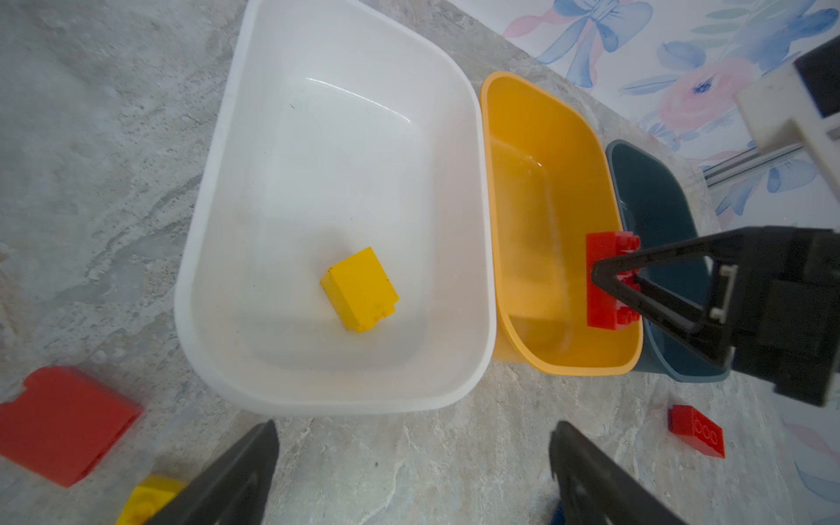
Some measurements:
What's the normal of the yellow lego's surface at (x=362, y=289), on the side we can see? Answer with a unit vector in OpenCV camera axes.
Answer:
(0.45, -0.29, -0.84)
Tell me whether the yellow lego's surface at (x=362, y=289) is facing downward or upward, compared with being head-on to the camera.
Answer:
Up
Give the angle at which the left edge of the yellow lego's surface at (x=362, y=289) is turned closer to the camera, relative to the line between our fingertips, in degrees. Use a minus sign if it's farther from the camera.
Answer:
25
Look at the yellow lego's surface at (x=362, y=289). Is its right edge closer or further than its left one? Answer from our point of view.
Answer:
Further
